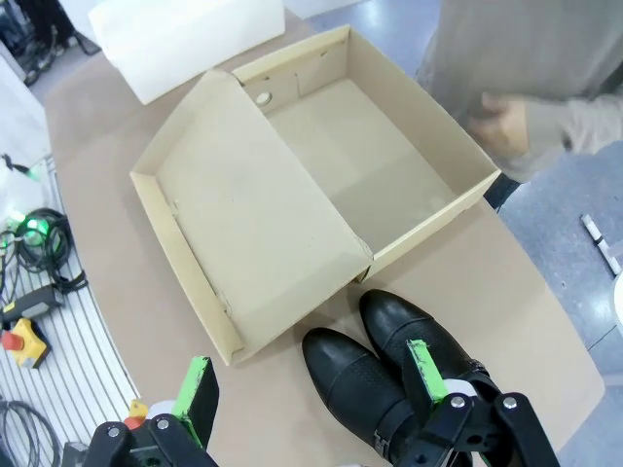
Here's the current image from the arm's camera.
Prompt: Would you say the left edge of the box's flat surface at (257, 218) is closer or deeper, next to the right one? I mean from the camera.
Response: deeper

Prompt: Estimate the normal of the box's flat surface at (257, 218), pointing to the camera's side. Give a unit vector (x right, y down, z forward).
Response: (-0.49, -0.02, -0.87)

